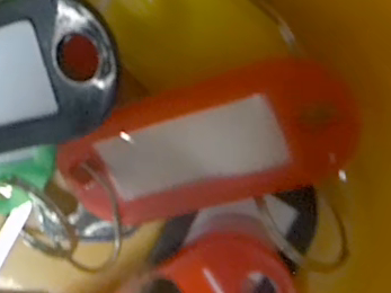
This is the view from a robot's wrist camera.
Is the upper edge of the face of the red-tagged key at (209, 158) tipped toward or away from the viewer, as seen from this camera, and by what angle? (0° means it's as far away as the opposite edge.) toward by 38 degrees
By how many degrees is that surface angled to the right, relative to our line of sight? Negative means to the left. -1
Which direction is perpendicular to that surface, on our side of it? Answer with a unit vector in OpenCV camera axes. x=-0.02, y=0.61, z=-0.79
